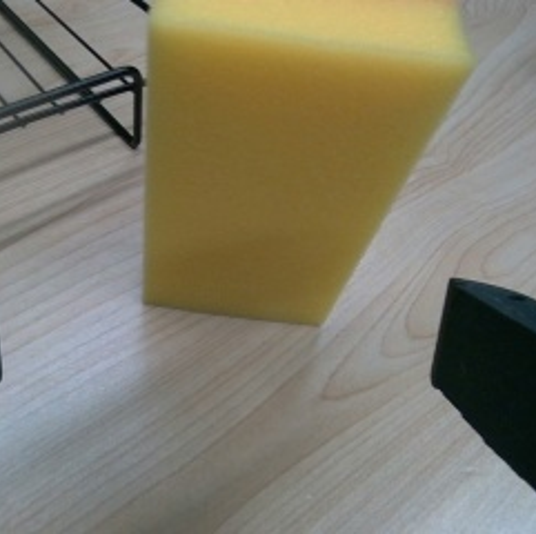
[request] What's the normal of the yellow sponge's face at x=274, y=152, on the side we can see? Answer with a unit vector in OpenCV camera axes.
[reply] (0.01, 0.79, -0.62)
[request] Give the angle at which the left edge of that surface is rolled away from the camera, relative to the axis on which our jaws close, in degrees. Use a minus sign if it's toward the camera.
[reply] 6
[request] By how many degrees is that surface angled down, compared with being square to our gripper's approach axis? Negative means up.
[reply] 35
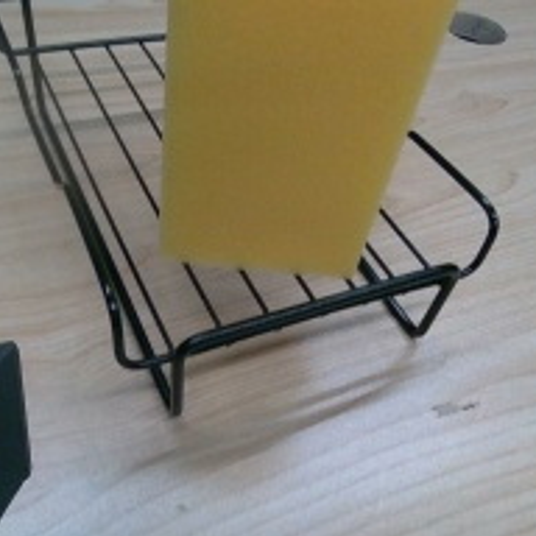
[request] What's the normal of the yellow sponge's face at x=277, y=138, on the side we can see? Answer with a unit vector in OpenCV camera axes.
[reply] (-0.01, 0.65, -0.76)
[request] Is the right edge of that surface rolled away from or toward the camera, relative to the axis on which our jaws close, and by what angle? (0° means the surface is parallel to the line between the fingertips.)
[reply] Toward the camera by 3 degrees
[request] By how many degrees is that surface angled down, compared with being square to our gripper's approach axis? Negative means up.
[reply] 30
